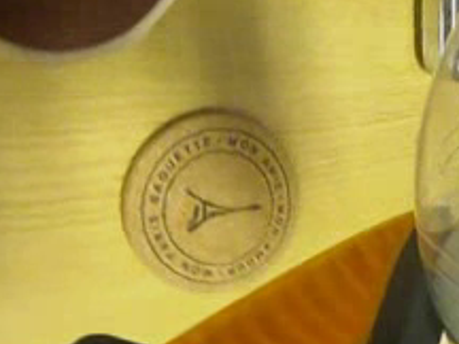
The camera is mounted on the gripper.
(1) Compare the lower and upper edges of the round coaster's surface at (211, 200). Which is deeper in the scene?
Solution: The lower edge
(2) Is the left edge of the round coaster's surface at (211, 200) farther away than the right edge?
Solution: No
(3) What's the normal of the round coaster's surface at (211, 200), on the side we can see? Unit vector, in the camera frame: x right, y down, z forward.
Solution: (0.56, 0.14, -0.82)
